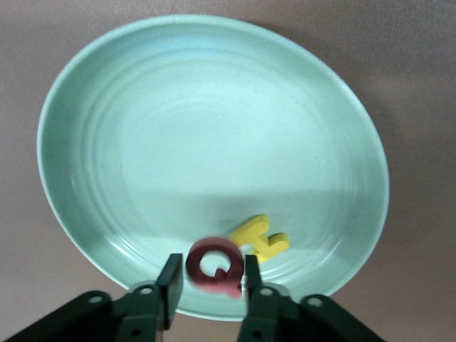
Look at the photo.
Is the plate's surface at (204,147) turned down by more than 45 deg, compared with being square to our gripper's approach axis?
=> no
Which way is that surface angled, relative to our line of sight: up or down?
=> down
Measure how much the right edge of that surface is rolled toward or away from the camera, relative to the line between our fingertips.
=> 10 deg toward
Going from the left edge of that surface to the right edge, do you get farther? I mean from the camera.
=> no
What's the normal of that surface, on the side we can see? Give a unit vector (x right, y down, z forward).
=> x=-0.17, y=0.45, z=-0.88
